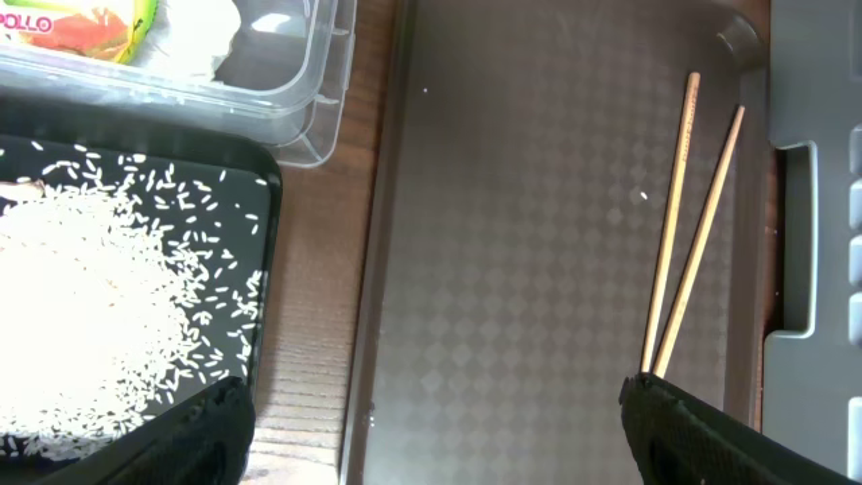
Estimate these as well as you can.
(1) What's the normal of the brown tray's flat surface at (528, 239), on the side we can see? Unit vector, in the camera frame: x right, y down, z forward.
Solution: (0.23, -0.06, -0.97)
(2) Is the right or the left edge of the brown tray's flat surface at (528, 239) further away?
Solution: Right.
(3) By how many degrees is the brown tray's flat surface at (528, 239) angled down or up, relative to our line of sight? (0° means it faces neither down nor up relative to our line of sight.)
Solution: Up by 4°.
